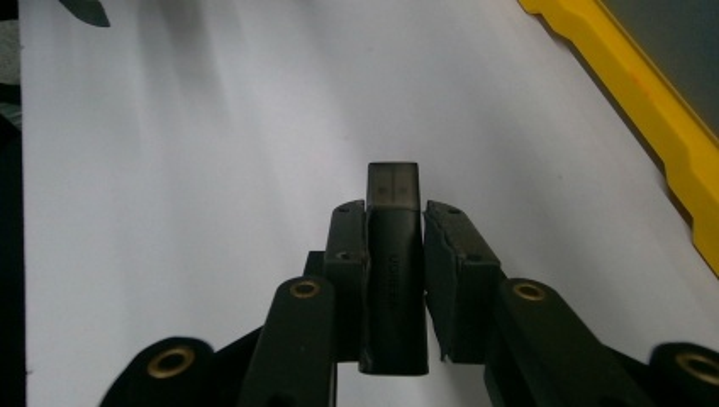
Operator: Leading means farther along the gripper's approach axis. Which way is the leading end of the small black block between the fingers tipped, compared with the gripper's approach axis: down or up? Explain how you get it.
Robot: Ends: upper <392, 163>; lower <396, 375>
Axis, lower to upper (right, down, forward): [0.01, -0.96, 0.29]
Fingers: [-0.01, -0.31, 0.95]
Result: Up.
